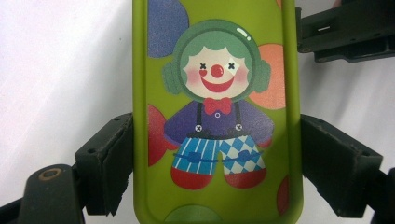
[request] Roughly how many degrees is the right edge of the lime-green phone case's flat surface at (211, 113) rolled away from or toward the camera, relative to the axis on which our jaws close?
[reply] 2° away from the camera
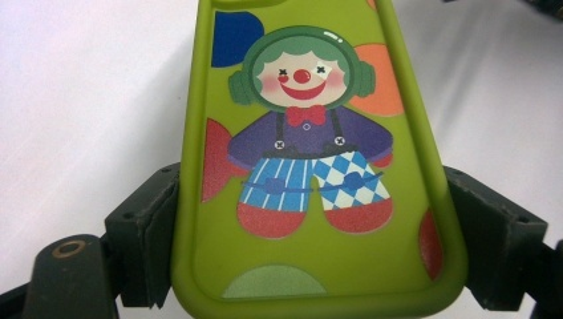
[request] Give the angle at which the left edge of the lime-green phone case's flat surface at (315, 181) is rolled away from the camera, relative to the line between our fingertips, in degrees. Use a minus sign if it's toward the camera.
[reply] 1
